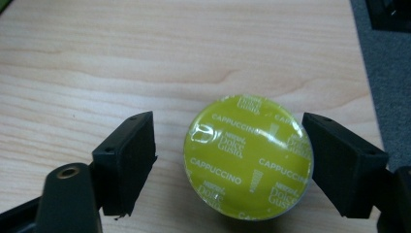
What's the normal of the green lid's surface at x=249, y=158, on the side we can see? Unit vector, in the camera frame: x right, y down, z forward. (-0.10, -0.19, -0.98)
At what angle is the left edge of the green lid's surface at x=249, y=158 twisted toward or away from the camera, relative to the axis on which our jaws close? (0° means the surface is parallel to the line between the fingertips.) 6° away from the camera
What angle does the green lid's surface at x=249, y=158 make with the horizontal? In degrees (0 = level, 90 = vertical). 16°
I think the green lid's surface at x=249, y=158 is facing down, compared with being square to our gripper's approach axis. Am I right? Nope
